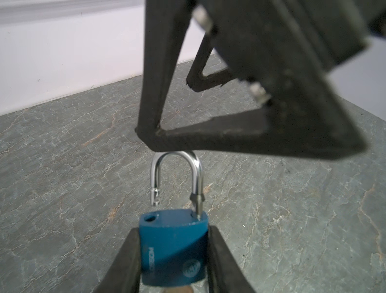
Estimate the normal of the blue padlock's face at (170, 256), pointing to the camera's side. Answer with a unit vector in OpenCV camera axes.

x=0.15, y=0.19, z=-0.97

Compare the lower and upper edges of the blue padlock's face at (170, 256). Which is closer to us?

upper

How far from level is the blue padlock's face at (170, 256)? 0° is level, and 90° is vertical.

49 degrees

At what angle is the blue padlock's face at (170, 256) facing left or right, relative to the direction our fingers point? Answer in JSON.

{"direction": "none", "degrees": 0}

